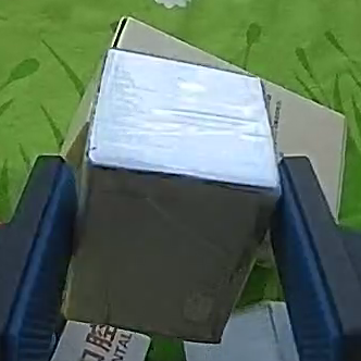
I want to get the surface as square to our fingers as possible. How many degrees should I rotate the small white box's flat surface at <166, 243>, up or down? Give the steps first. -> Normal (right, down, forward): x=-0.01, y=0.62, z=-0.79
Fingers: x=-0.03, y=-0.51, z=0.86
Result: Turn it 8 deg up.
